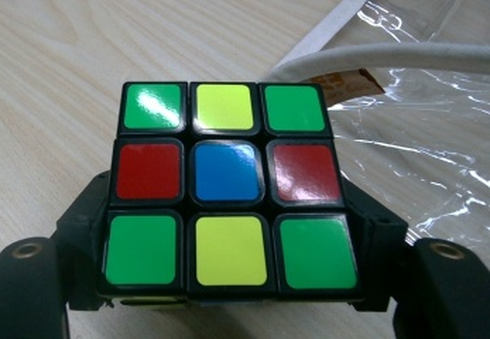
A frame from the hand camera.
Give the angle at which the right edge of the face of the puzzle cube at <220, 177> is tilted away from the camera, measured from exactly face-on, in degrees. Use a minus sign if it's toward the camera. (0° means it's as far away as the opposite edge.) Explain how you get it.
Normal (right, down, forward): x=0.15, y=-0.41, z=-0.90
Result: 5
